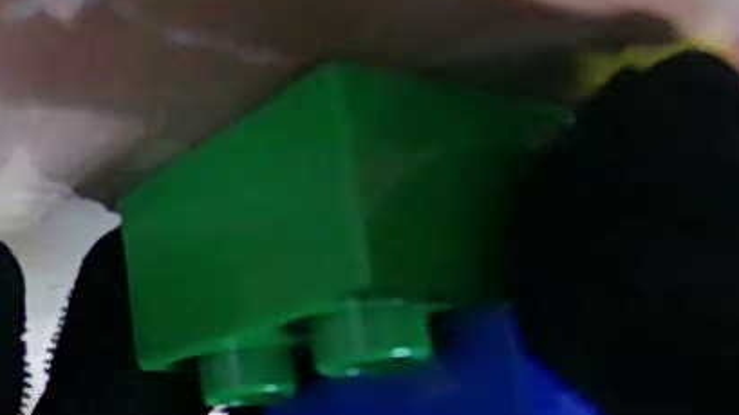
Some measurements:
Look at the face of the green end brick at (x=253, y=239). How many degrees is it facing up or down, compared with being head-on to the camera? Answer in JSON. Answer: {"direction": "up", "degrees": 3}
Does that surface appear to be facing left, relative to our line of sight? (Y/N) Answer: Y
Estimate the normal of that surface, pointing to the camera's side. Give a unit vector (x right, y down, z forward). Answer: (-0.66, -0.06, -0.75)
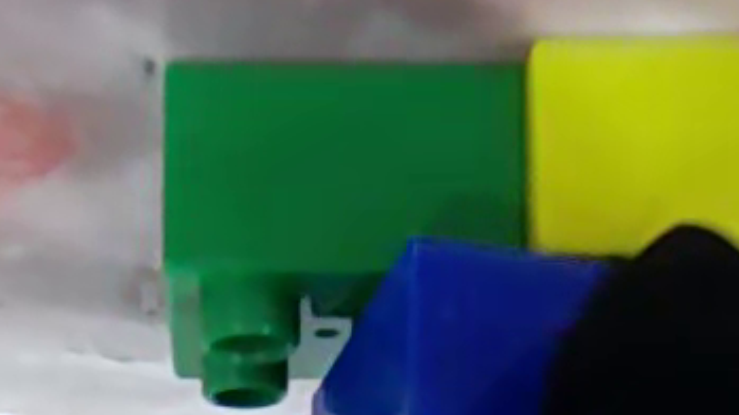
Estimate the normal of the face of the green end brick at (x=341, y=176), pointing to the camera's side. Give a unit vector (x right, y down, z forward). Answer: (0.11, -0.23, -0.97)
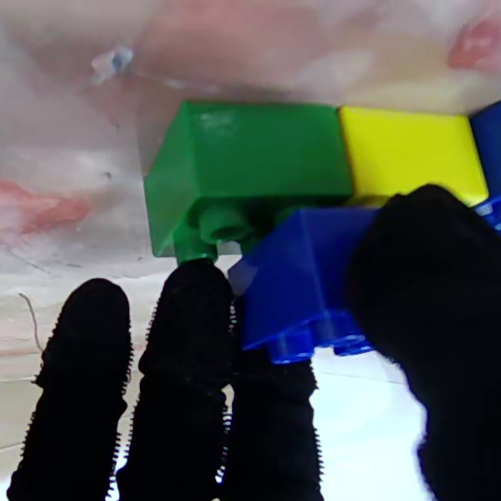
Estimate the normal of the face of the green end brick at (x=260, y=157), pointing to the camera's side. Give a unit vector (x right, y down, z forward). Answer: (0.40, -0.29, -0.87)
